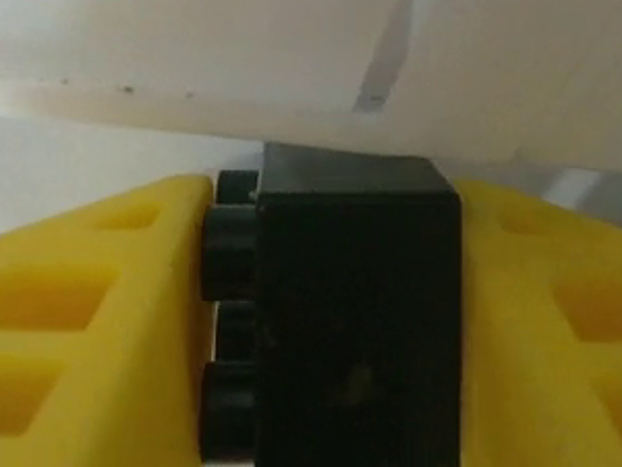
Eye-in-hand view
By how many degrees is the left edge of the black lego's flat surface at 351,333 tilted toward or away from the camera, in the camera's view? 4 degrees toward
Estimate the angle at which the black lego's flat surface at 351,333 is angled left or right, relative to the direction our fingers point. 2 degrees right
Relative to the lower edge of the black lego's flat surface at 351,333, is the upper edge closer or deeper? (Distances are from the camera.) closer
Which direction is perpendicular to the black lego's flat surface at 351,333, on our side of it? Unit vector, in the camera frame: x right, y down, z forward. (0.01, 0.33, -0.94)
